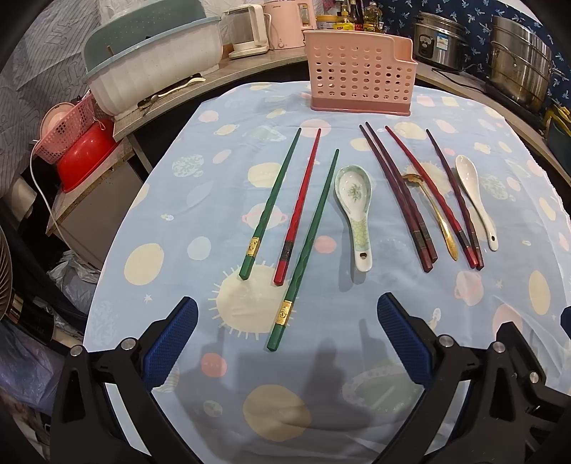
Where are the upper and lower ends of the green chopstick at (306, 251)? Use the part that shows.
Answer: (338, 149) and (270, 351)
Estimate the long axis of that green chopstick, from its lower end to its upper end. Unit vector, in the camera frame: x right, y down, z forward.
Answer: (0.33, -0.79, 0.52)
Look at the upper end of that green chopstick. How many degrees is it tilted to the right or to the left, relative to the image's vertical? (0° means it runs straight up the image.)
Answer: To the right by 18°.
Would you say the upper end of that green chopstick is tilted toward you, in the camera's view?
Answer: No.
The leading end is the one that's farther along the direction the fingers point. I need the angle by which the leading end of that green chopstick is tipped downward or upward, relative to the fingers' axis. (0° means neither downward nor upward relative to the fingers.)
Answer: Upward by 42°.
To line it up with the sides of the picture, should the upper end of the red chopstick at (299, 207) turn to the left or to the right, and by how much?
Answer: Turn it to the left by 15°.
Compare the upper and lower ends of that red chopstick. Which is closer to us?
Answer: The lower end.
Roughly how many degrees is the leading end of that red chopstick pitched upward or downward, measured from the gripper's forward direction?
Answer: Upward by 41°.
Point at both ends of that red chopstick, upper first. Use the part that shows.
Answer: (320, 128) and (277, 285)
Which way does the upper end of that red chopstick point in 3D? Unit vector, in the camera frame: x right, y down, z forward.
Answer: (0.24, -0.81, 0.54)
